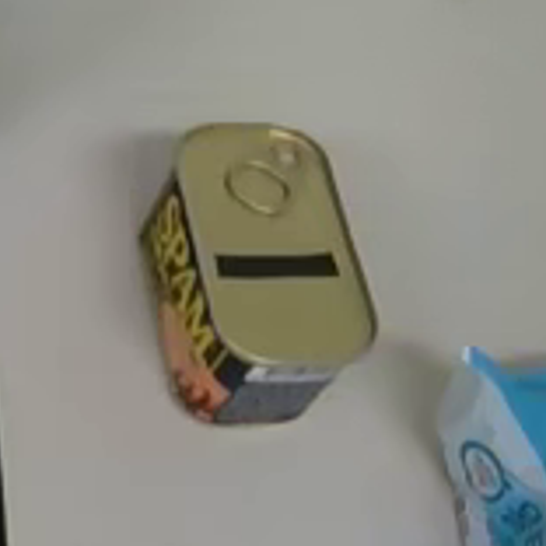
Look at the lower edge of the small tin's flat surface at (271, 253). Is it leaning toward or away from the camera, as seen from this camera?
Toward.
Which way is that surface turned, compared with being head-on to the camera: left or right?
Right.
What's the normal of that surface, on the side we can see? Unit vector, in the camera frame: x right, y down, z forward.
x=0.33, y=-0.56, z=-0.76
